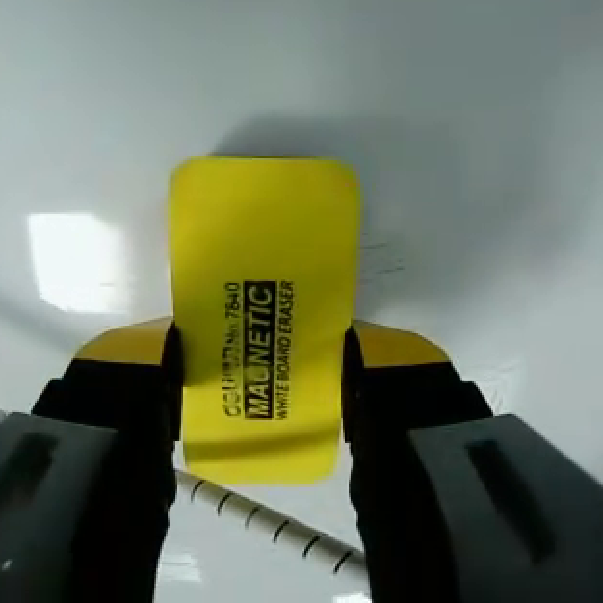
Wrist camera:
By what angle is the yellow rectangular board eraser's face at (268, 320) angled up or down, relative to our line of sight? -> down by 22°
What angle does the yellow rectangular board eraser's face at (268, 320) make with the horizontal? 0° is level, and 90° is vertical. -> 4°
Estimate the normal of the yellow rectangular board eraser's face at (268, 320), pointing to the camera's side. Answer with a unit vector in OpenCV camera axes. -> x=0.08, y=0.33, z=-0.94
